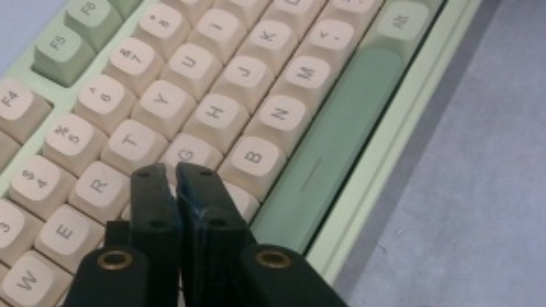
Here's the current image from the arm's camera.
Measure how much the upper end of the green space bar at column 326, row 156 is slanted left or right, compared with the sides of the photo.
right by 30 deg

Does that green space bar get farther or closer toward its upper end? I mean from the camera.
farther

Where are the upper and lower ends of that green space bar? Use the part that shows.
column 387, row 48 and column 273, row 248

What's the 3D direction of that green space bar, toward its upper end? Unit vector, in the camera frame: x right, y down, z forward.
x=0.43, y=-0.74, z=0.51

